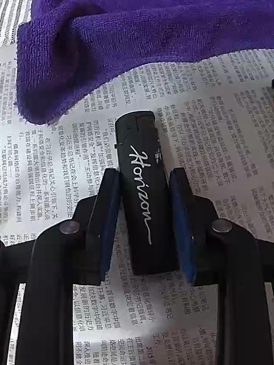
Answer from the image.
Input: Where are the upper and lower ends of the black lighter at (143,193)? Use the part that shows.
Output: (132,111) and (156,274)
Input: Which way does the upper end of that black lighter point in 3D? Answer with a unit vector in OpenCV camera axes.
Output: x=-0.13, y=-0.94, z=0.30
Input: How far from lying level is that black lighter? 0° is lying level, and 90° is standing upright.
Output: 1°
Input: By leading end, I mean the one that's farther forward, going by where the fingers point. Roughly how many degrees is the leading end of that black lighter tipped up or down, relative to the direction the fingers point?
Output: 41° up
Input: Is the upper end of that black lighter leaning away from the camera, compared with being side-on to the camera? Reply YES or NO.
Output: YES
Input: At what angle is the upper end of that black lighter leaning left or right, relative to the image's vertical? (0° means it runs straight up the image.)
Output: 8° left
